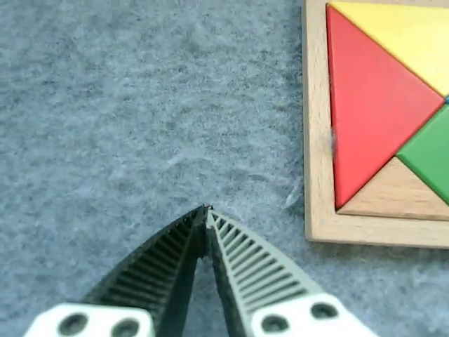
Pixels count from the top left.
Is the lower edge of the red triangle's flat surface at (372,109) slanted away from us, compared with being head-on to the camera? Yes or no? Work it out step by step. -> Normal (right, down, forward): [-0.01, -0.30, -0.95]
Result: no
